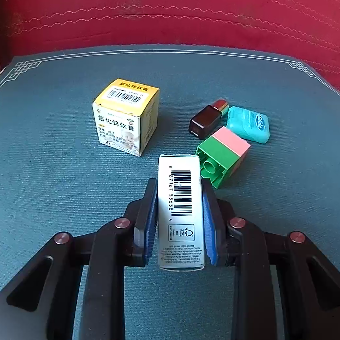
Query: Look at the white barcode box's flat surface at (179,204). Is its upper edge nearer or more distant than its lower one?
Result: More distant.
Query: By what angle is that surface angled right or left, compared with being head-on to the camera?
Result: 0 degrees.
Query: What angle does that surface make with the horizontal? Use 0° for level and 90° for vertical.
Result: 16 degrees.
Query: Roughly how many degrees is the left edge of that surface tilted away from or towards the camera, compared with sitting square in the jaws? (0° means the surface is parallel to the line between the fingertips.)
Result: Away by 1 degree.
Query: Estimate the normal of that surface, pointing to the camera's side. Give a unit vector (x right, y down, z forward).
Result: (-0.04, -0.37, -0.93)
